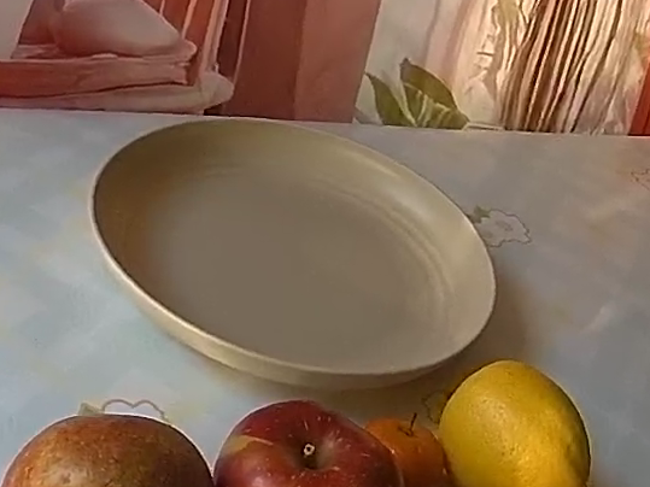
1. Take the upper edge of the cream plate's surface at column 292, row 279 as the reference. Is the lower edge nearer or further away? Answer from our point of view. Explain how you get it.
Normal (right, down, forward): [0.25, -0.78, -0.57]
Result: nearer
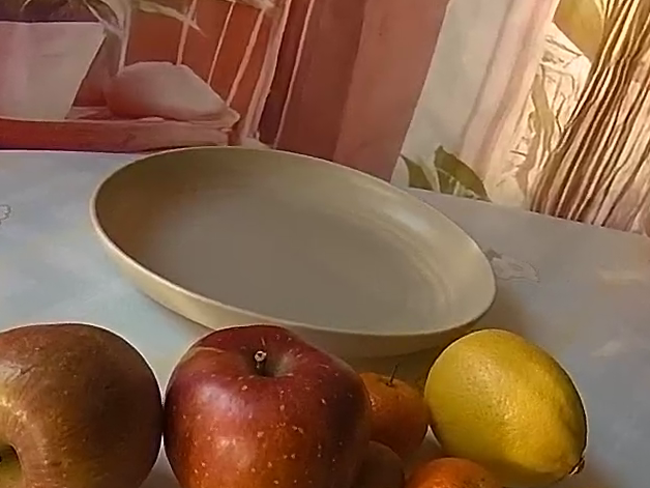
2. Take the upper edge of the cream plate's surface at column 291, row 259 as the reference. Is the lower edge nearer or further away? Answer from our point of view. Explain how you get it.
Normal (right, down, forward): [0.24, -0.86, -0.46]
Result: nearer
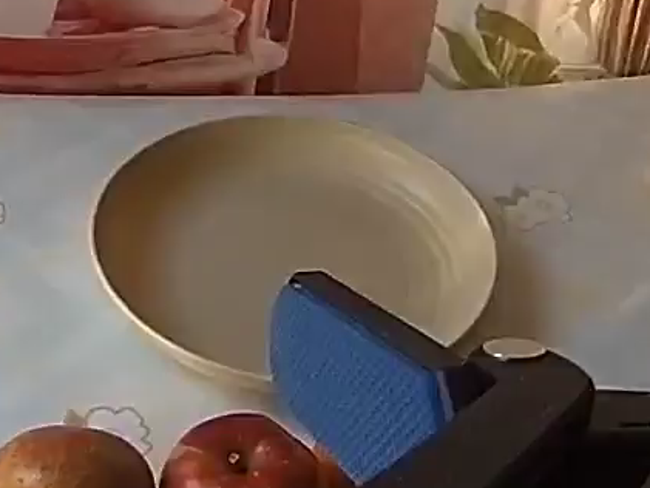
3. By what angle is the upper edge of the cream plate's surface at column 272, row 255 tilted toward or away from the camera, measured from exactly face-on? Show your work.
Normal (right, down, forward): [0.13, -0.74, -0.66]
Result: 48° away
